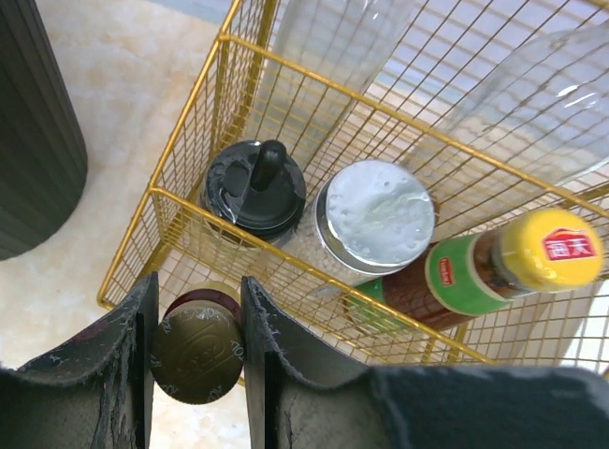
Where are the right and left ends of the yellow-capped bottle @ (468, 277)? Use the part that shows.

(600, 240) and (365, 306)

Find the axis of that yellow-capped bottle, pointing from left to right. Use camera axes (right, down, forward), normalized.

x=0.37, y=-0.33, z=-0.87

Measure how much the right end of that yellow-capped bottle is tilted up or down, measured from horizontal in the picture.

up by 16°

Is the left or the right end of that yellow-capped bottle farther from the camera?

left

